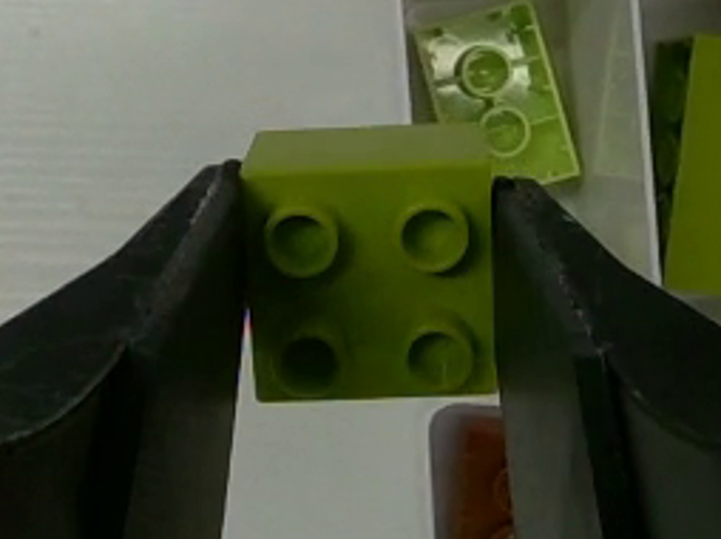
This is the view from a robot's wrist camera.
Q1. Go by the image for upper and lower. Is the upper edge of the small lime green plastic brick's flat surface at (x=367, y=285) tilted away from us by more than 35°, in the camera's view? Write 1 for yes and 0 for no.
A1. 0

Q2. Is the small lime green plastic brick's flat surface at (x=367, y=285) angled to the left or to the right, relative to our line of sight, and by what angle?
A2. 3° left

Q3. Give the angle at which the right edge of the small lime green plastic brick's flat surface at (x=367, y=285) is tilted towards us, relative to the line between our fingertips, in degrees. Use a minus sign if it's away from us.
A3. 1

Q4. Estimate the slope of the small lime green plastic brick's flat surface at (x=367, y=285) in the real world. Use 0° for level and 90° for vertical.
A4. 15°

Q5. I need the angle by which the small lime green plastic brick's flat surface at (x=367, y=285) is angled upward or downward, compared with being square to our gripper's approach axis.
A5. 38° up

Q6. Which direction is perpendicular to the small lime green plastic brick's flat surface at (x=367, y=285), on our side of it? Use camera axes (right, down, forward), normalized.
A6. (-0.05, 0.39, -0.92)

